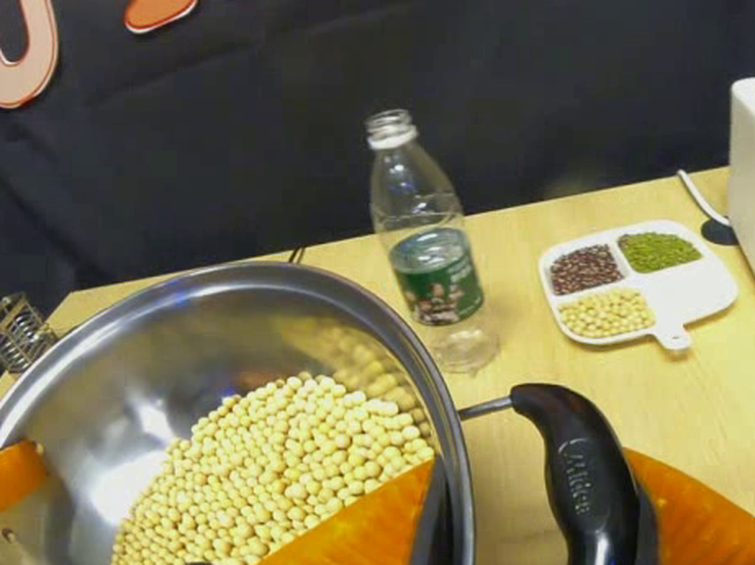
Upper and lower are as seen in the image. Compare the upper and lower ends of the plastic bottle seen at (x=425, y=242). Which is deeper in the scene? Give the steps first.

Ends: upper (x=386, y=111); lower (x=470, y=372)
Axis, lower to upper (right, down, forward): (-0.30, -0.87, -0.40)
Result: Lower

